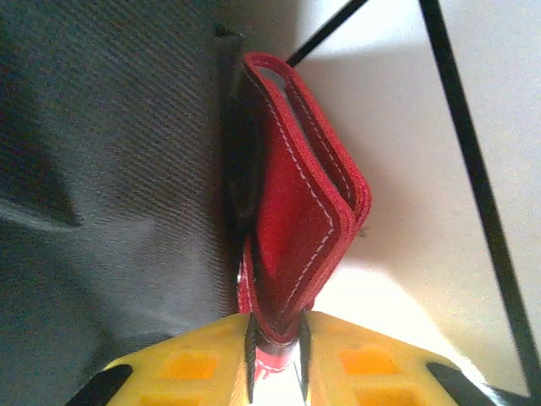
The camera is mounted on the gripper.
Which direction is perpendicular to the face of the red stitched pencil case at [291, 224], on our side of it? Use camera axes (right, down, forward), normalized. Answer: x=-0.79, y=0.05, z=-0.61
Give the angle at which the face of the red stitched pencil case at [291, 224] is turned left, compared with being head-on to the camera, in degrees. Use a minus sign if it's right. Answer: 49
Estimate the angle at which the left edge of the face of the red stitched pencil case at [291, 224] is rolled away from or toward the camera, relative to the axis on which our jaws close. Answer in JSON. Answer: {"direction": "away", "degrees": 52}
